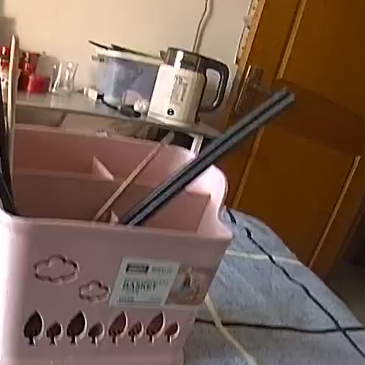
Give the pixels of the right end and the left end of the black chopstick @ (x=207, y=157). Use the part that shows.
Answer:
(x=292, y=92) and (x=125, y=226)
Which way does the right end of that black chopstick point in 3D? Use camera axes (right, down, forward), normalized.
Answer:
(0.75, -0.64, -0.13)
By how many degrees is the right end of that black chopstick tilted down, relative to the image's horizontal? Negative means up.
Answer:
-39
